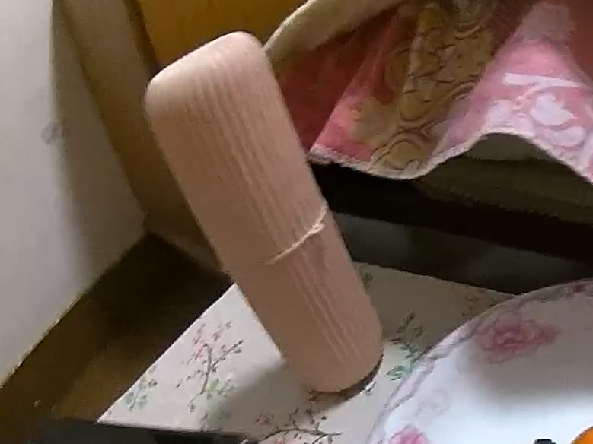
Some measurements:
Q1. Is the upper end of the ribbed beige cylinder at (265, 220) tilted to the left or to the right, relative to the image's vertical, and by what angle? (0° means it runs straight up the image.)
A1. To the left by 26 degrees.

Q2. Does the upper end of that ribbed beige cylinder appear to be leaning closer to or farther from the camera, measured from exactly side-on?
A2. Closer to the camera.

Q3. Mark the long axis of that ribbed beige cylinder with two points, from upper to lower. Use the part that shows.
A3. (193, 51) and (356, 383)

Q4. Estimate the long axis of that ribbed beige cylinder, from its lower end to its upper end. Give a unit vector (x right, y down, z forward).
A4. [-0.42, -0.81, -0.41]

